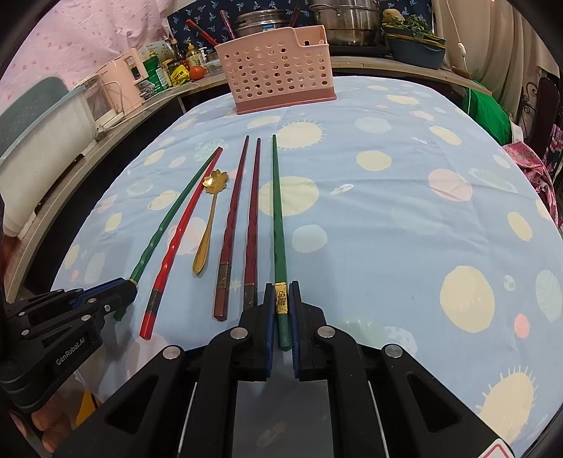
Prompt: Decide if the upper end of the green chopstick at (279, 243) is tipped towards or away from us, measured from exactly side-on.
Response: away

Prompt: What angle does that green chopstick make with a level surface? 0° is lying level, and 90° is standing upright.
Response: 2 deg

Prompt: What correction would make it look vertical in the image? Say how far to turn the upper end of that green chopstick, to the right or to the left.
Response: turn it right by 3 deg

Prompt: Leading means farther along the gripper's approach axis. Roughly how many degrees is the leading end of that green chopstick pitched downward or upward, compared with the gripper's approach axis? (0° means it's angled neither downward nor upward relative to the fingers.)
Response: up by 34 deg

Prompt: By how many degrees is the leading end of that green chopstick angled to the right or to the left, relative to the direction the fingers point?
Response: left by 3 deg

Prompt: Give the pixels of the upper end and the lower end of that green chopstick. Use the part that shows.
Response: (274, 134) and (284, 351)

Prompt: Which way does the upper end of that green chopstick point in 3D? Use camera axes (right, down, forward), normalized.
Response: [-0.04, -0.73, 0.68]

